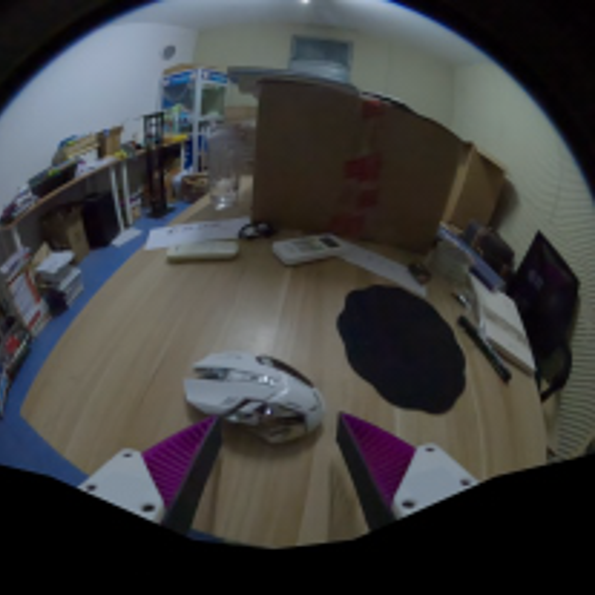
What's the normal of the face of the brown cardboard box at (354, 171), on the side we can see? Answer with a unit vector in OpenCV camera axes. (0.00, 0.66, -0.75)
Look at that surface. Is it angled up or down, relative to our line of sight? Down
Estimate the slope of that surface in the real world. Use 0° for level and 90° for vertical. 89 degrees
